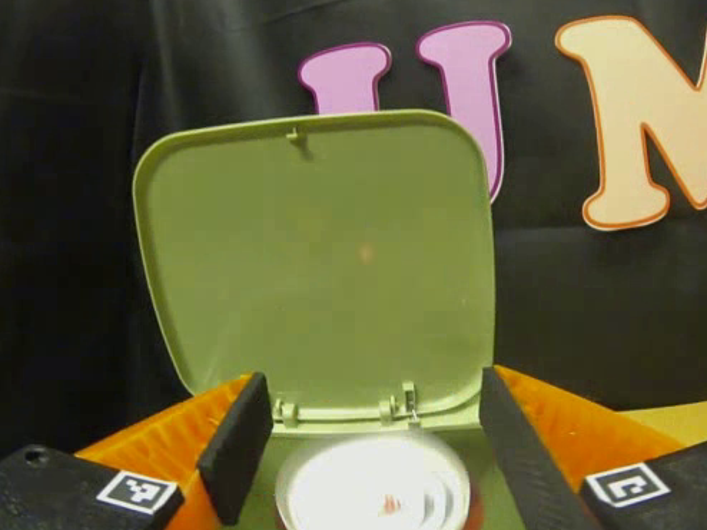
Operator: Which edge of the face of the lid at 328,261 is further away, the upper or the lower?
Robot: The lower edge
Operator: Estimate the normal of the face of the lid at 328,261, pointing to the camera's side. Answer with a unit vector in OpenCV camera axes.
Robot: [-0.02, 0.35, -0.94]
